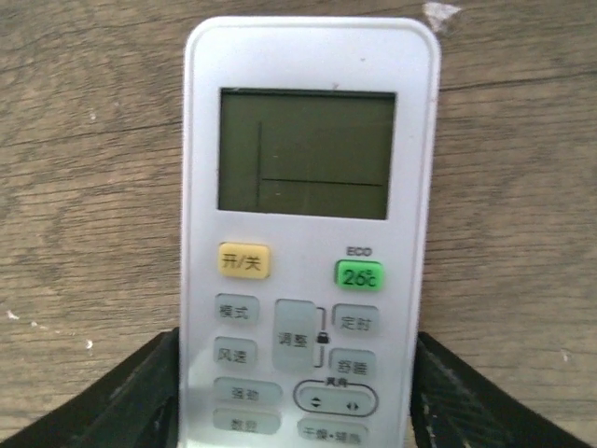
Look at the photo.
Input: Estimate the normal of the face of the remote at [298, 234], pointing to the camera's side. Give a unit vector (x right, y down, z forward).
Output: [-0.09, 0.09, -0.99]
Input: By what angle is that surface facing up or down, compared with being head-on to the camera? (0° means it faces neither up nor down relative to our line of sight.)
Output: 7 degrees down
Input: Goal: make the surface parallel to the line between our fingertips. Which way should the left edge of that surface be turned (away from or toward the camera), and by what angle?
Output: Turn it 5 degrees toward the camera
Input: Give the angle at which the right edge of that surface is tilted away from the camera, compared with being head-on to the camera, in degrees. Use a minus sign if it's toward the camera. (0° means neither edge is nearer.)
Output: -5
